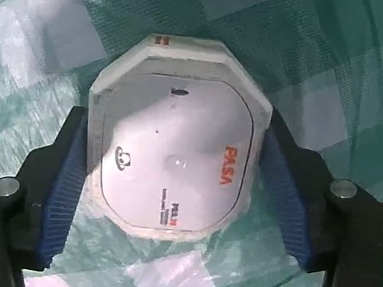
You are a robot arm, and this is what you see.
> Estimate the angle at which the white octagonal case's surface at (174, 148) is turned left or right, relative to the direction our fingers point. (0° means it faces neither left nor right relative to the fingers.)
right by 1°
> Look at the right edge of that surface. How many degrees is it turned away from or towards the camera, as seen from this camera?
away by 1°
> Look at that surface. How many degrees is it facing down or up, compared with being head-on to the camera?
down by 27°
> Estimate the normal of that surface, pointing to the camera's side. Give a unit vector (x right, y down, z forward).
(0.06, 0.44, -0.90)
